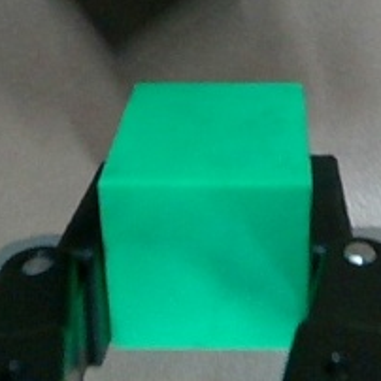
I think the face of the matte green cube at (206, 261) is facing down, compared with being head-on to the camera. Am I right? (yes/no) yes
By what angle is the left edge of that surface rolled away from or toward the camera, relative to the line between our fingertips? 1 degree away from the camera
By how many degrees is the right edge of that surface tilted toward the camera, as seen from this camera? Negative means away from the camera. 6
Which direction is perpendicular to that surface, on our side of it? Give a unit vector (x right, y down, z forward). (-0.11, 0.43, -0.90)
